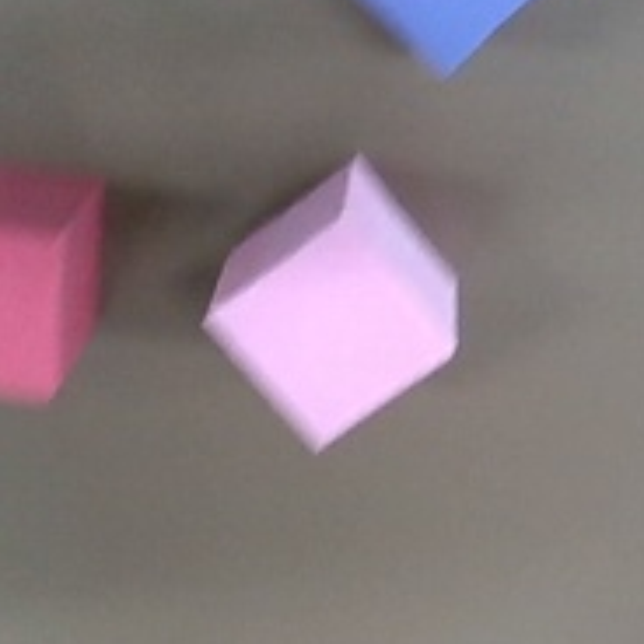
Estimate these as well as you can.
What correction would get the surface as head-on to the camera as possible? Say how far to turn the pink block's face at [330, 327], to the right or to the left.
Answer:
turn it 6 degrees right
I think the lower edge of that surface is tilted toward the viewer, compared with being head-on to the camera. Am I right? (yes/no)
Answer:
no
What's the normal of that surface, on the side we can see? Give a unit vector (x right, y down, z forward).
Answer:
x=-0.10, y=0.39, z=-0.91
